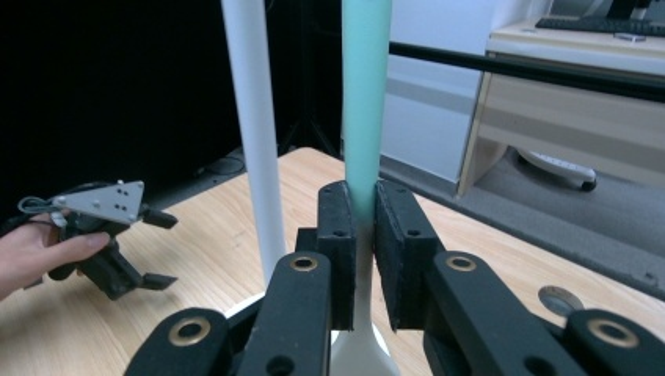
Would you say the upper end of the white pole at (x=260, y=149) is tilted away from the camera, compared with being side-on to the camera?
nope
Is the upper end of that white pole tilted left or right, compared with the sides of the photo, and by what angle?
left by 6°
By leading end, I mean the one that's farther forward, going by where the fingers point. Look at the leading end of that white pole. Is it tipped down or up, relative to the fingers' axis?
down
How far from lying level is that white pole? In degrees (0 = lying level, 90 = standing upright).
87°
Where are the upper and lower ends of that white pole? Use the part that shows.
(x=244, y=0) and (x=275, y=283)
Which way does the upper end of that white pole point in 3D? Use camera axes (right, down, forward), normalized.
(0.03, -0.81, -0.59)
